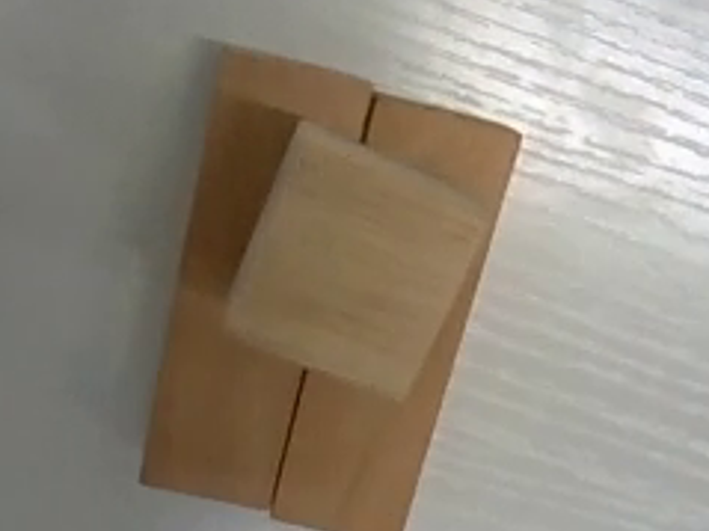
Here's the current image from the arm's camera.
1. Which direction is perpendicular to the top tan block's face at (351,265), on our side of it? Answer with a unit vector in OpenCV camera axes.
[0.05, 0.21, -0.98]
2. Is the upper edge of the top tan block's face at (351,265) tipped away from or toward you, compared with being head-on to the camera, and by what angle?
Toward me by 12°.
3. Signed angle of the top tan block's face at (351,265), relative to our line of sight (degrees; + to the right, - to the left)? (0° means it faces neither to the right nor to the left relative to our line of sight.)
3
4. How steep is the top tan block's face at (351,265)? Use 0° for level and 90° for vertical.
1°.
